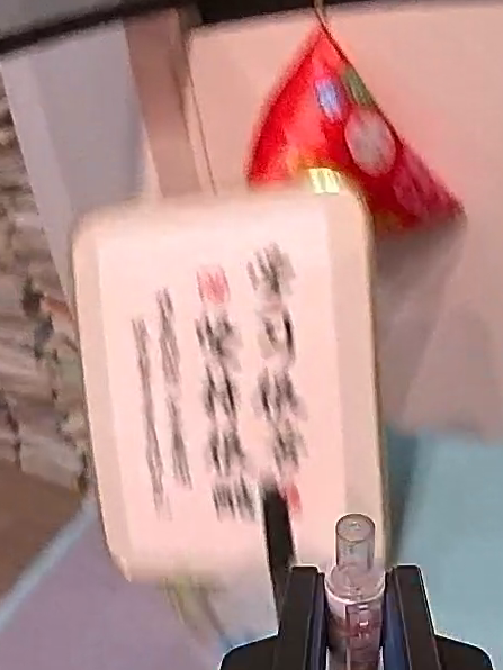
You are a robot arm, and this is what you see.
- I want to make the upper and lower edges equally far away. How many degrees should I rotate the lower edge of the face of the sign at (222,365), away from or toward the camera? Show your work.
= Normal (right, down, forward): x=-0.31, y=0.08, z=-0.95
Result: turn it toward the camera by 8 deg
